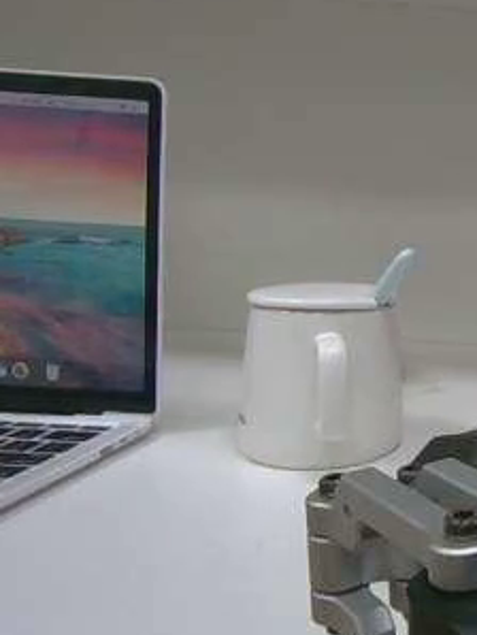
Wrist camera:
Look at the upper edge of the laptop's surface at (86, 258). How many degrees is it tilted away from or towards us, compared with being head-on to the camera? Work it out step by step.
Normal (right, down, forward): x=-0.43, y=0.15, z=-0.89
Result: 6° towards us.

